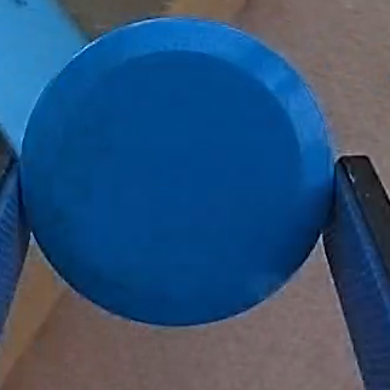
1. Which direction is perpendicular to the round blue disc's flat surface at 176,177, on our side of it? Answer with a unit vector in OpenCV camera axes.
[-0.01, 0.21, -0.98]
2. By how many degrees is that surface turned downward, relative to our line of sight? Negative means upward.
11
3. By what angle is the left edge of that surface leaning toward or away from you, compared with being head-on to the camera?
2 degrees away.
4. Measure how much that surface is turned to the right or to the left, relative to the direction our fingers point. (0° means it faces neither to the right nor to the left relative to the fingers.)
3 degrees left.
